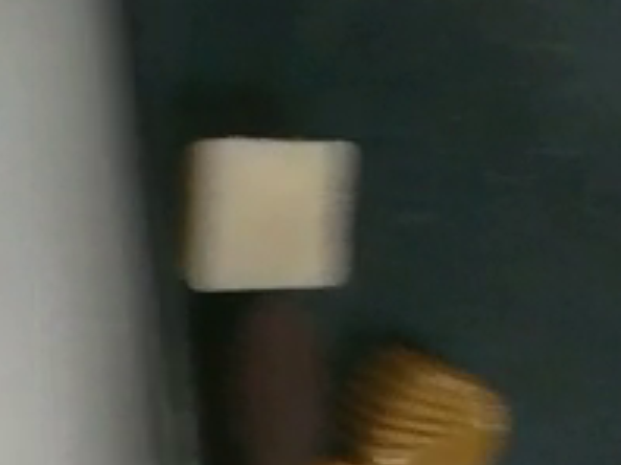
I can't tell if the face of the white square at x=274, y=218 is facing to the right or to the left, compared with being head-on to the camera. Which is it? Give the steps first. Normal (right, down, forward): [0.52, 0.17, -0.84]
Result: right
